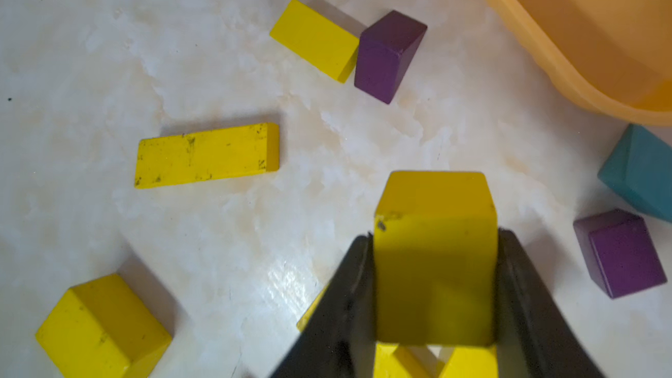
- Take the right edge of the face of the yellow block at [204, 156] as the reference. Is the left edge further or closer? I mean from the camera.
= Further
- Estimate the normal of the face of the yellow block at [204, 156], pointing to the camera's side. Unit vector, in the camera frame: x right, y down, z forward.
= x=-0.36, y=0.07, z=-0.93
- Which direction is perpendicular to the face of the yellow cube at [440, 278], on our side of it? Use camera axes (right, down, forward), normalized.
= x=-0.26, y=0.32, z=-0.91
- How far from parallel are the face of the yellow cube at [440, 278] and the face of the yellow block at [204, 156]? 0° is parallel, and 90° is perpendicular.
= 15 degrees
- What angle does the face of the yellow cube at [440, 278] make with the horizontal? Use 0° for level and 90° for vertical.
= 16 degrees
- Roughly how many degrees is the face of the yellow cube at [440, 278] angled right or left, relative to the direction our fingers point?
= 0 degrees
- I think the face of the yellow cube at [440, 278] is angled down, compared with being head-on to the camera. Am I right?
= Yep
